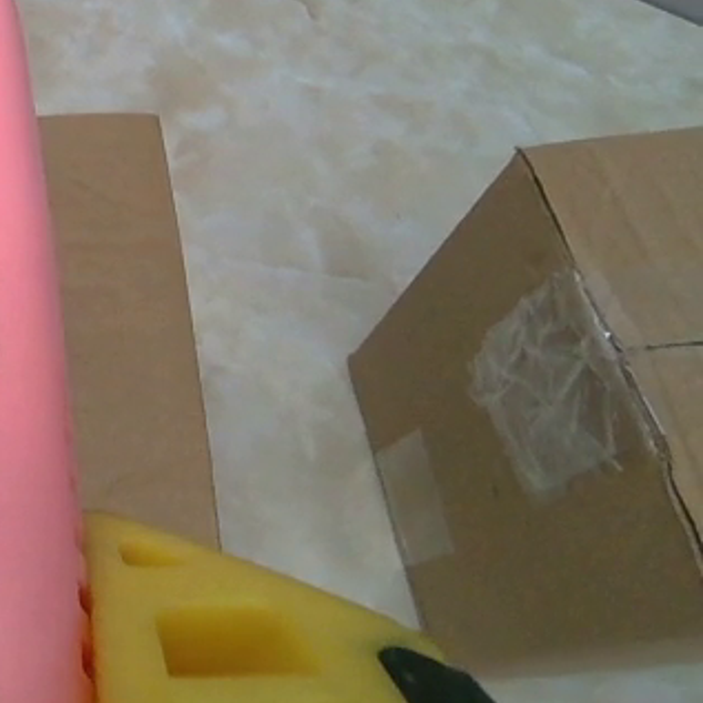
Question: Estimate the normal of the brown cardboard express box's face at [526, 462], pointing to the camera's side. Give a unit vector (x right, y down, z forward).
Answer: x=-0.92, y=0.11, z=-0.38

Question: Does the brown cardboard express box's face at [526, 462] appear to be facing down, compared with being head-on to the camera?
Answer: yes

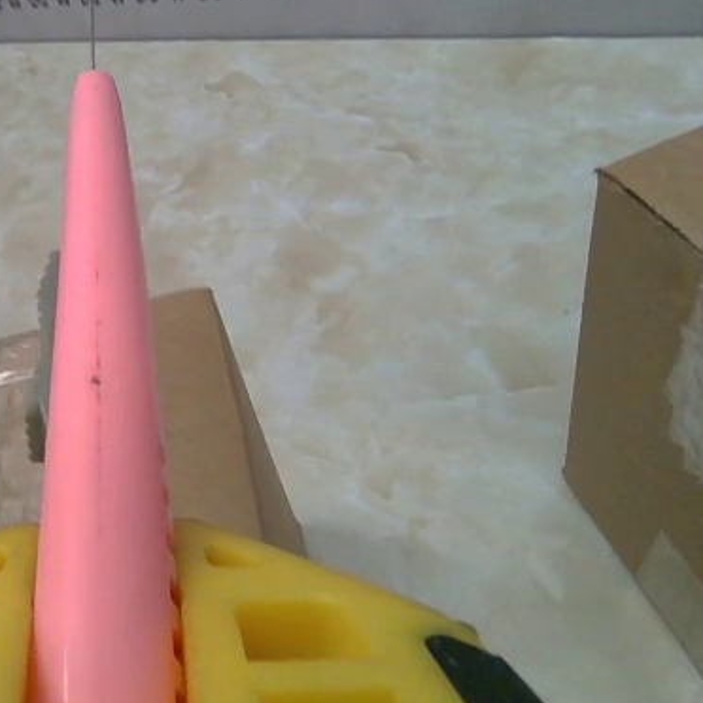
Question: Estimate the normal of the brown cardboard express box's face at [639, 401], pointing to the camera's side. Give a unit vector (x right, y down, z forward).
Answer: x=-0.93, y=0.35, z=-0.12

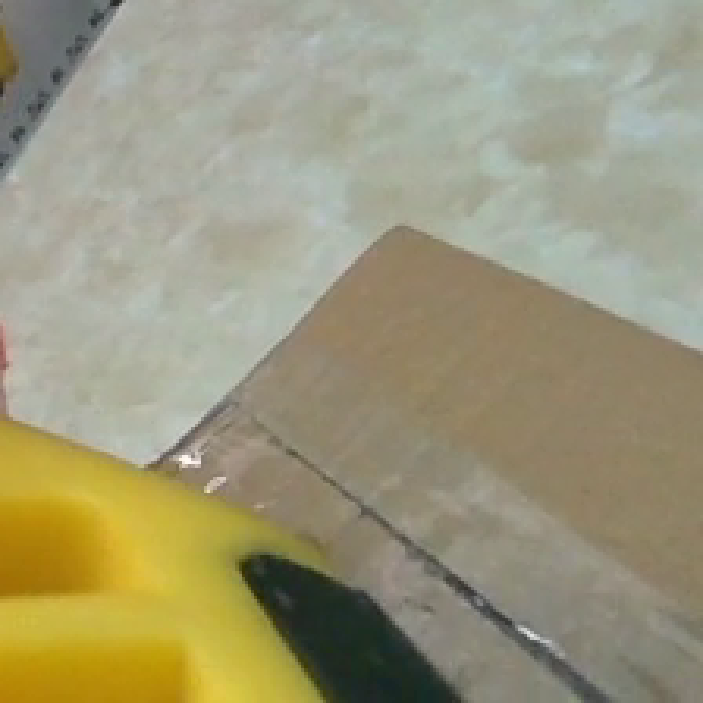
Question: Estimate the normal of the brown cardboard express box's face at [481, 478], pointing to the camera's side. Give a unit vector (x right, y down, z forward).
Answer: x=-0.46, y=-0.57, z=-0.68

